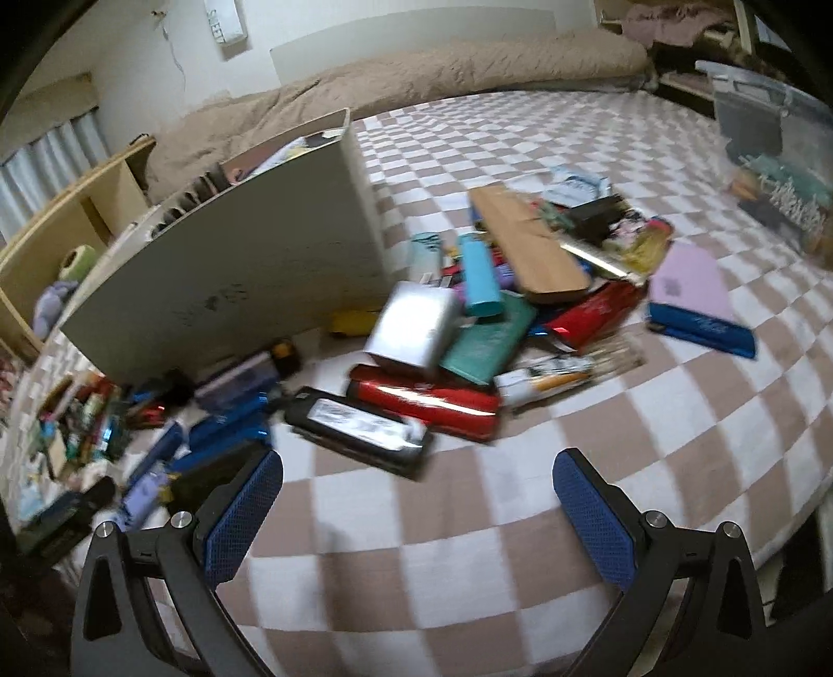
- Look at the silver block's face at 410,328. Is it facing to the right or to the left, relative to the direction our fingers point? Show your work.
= Normal (right, down, forward): x=-0.24, y=-0.49, z=-0.84
Fingers: x=0.01, y=-0.20, z=0.98
Result: To the left.
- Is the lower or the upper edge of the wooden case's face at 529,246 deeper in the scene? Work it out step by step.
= Normal (right, down, forward): x=-0.14, y=-0.69, z=-0.71
Result: The upper edge.
